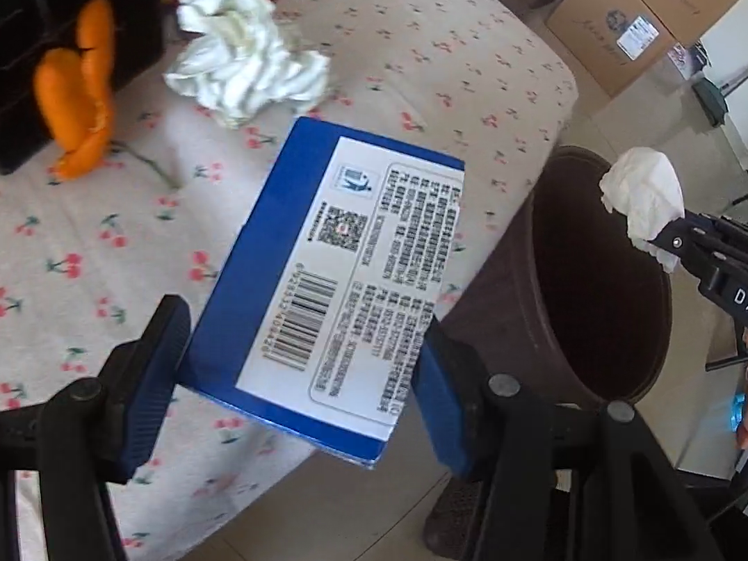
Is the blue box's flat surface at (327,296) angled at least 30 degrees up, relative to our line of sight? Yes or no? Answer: no
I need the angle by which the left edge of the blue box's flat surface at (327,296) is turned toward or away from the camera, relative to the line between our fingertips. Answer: away from the camera by 4 degrees
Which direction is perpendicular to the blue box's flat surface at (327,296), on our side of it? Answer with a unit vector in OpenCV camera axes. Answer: (0.12, -0.34, -0.93)
